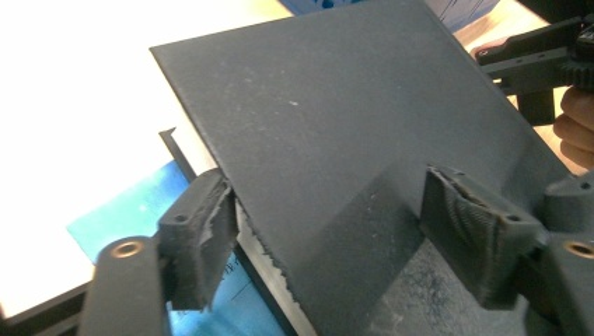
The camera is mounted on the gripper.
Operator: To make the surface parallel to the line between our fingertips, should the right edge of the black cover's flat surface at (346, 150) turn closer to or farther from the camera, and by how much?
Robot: Turn it 16 deg closer to the camera
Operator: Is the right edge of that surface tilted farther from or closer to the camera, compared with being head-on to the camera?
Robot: Farther
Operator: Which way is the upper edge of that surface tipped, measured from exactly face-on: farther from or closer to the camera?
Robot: Farther
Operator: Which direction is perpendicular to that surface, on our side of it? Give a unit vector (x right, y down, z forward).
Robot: (0.28, -0.39, -0.88)
